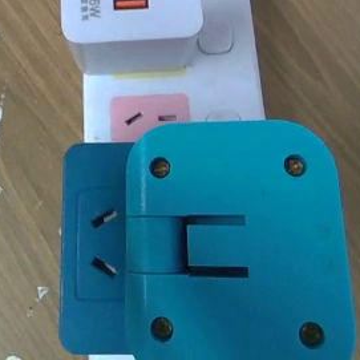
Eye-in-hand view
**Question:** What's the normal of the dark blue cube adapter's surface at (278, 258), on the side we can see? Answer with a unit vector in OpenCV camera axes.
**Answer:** [0.02, -0.14, -0.99]

